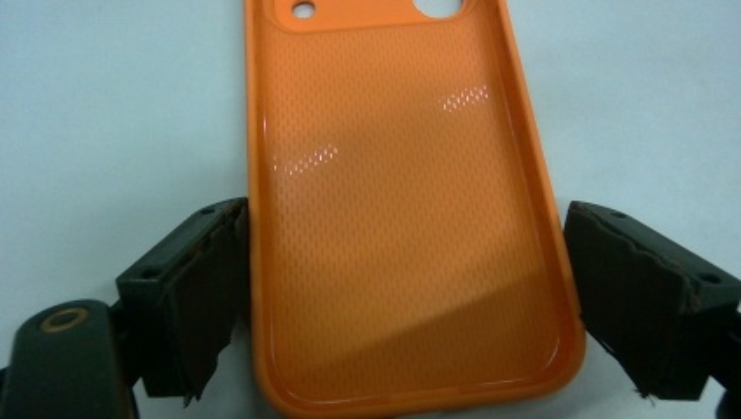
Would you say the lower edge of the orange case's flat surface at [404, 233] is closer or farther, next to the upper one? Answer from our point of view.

Closer.

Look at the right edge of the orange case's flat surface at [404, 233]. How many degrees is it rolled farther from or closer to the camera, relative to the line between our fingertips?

0°.

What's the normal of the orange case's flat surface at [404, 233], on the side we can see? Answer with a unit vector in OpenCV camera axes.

x=0.00, y=-0.26, z=-0.97

